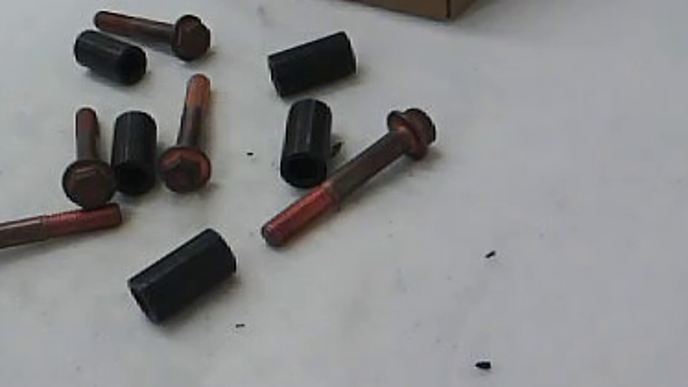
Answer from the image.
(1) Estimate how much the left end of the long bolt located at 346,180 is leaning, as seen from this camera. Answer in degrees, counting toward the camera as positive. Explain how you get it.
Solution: Ends: left 266,241; right 429,117
Axis, right to left (right, down, forward): [-0.74, 0.56, -0.38]
Result: 23
